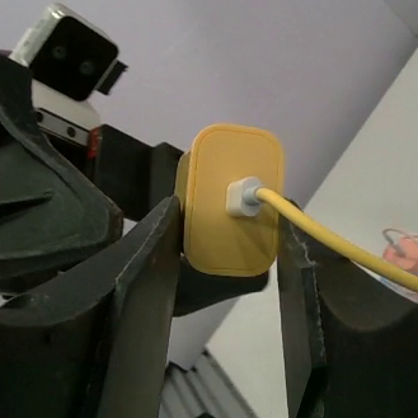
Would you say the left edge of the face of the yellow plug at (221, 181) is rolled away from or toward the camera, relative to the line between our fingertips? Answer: toward
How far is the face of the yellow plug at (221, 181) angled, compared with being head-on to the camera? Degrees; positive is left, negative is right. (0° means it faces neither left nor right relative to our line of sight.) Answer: -14
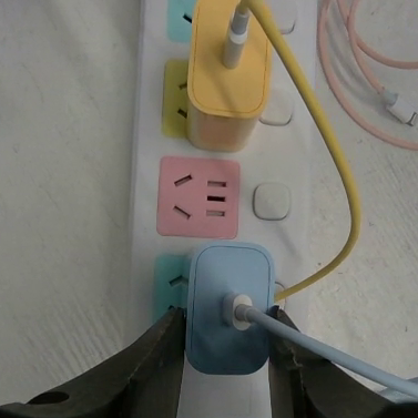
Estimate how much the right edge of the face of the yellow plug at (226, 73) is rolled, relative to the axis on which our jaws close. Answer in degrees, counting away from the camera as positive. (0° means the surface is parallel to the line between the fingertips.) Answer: 9
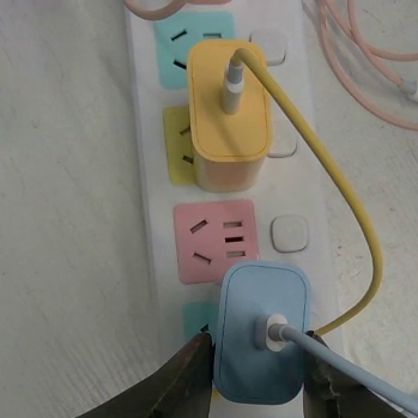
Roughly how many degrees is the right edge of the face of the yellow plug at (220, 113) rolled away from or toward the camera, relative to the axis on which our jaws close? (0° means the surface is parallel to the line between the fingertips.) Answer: 2° away
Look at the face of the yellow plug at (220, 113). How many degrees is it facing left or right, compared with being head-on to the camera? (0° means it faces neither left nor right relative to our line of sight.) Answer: 5° left
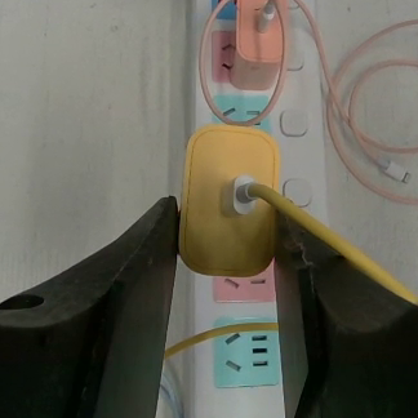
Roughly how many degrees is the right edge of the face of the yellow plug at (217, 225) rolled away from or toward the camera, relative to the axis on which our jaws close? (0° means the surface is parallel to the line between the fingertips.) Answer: 6° away
